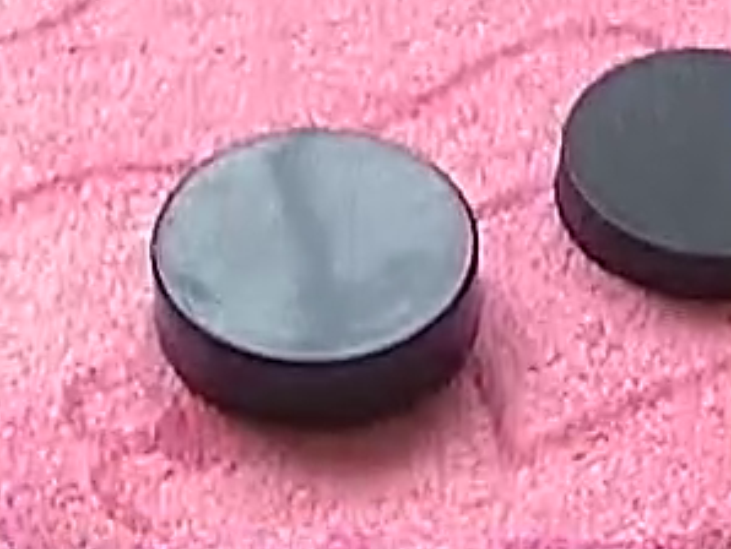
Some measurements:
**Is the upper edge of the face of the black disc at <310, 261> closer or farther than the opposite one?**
farther

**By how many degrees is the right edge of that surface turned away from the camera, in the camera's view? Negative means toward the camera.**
-2

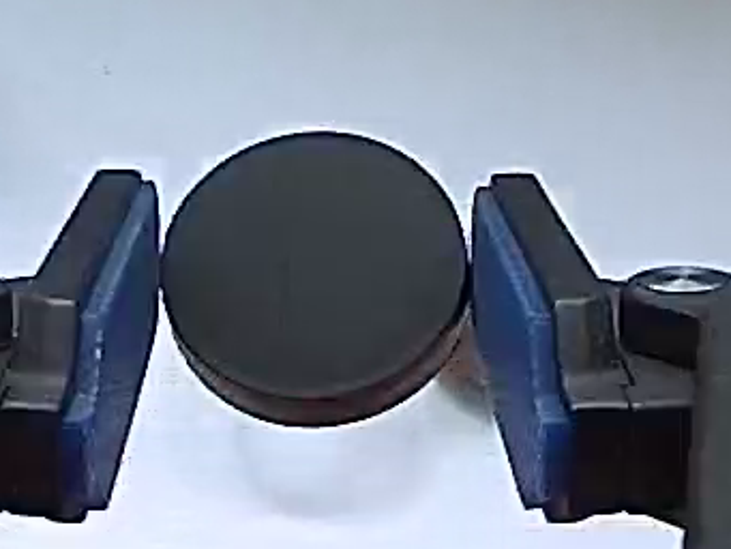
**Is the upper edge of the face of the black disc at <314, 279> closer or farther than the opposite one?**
farther

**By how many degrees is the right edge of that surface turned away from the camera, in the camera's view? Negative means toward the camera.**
-3

